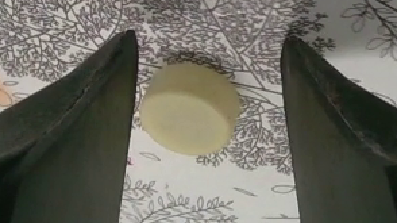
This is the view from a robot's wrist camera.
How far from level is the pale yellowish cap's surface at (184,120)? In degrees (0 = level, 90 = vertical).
4 degrees
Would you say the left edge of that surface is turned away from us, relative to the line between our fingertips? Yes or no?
Yes
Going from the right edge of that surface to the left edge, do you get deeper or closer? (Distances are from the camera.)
Deeper
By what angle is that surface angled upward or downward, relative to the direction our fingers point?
19 degrees up
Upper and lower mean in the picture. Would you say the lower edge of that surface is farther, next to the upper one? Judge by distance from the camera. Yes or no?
Yes
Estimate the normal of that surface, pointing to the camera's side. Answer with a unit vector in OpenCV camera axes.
x=-0.25, y=0.69, z=-0.68
